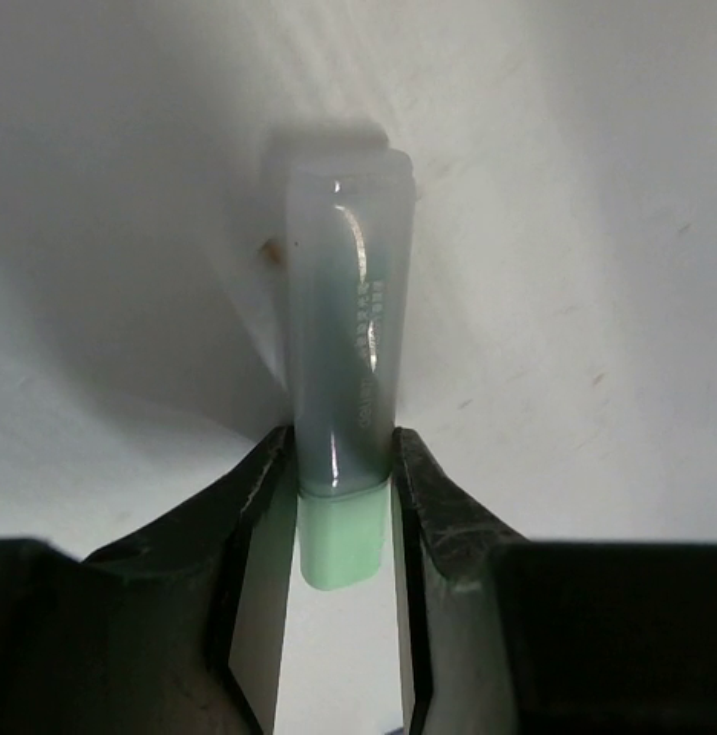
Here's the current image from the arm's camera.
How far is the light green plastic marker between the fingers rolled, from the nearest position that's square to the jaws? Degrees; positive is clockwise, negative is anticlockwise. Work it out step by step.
Ends: upper 349,147; lower 341,589
Axis, lower to upper (right, down, forward): [0.03, -0.85, -0.53]
Fingers: [0.02, -0.77, 0.64]
Result: 2
